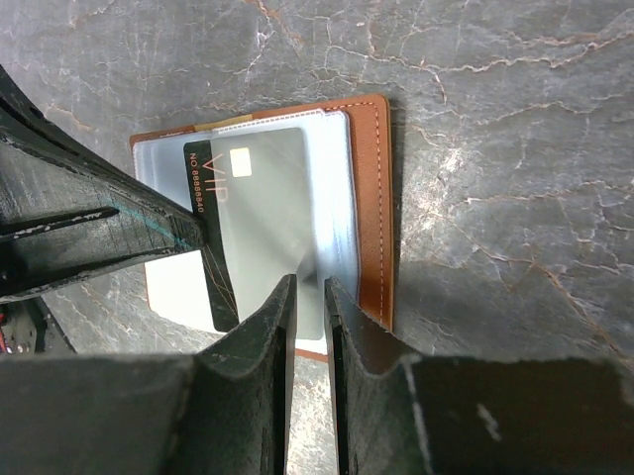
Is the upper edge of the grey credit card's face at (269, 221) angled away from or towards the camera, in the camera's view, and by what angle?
towards by 8°
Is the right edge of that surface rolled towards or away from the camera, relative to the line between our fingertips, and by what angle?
towards by 26°
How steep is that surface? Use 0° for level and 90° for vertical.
12°
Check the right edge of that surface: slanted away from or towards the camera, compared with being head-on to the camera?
towards
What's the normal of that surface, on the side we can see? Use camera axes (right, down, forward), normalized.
(-0.42, 0.16, -0.89)
